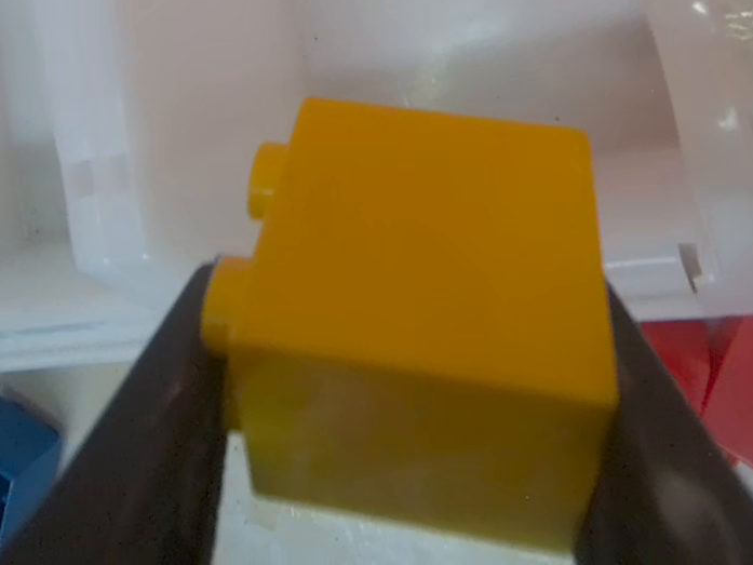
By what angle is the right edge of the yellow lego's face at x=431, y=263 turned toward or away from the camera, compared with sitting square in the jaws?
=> Away from the camera by 2 degrees.
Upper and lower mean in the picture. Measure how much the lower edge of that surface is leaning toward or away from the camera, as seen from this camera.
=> Toward the camera by 25 degrees.
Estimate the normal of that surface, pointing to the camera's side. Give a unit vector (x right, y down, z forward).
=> x=0.03, y=-0.41, z=-0.91
